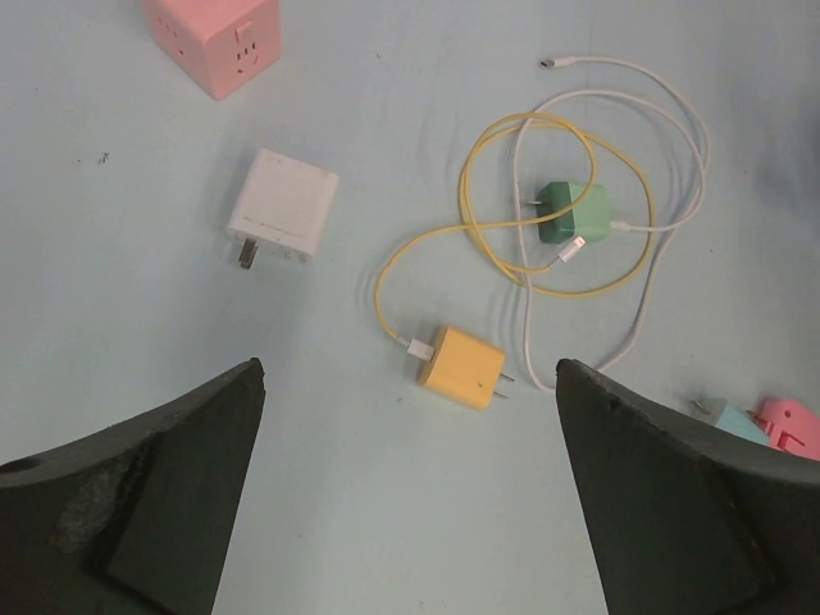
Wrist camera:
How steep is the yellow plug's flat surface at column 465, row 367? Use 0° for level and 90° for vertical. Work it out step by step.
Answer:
Normal (right, down, forward): (0.21, -0.18, -0.96)
Up: (0.22, -0.20, -0.95)
Result: 1 degree
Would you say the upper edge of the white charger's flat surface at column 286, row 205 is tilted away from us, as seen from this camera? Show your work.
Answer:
Normal (right, down, forward): (0.23, -0.21, -0.95)
Result: Yes
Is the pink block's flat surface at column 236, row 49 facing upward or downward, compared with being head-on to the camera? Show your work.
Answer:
Normal (right, down, forward): (0.69, 0.72, 0.02)
Result: Down
